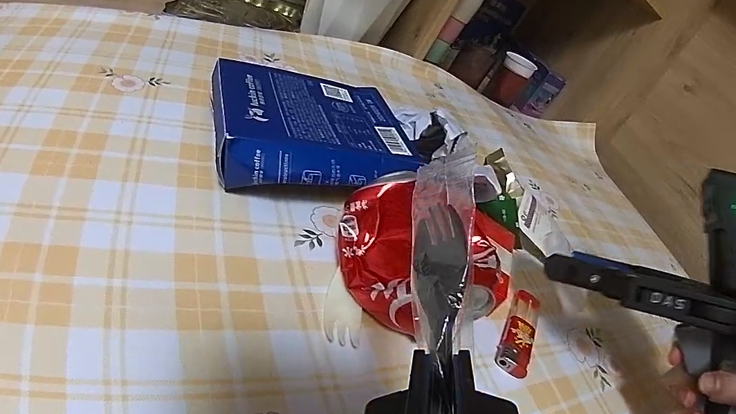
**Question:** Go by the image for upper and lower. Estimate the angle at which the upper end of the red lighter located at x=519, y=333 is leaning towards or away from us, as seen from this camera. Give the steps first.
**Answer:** Ends: upper x=529, y=292; lower x=507, y=375
Axis, lower to upper (right, down, forward): (0.45, -0.39, 0.81)
Result: 50° away from us

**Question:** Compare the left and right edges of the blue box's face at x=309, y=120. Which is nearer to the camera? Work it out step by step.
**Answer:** Normal (right, down, forward): (0.42, -0.72, -0.56)
Result: The left edge

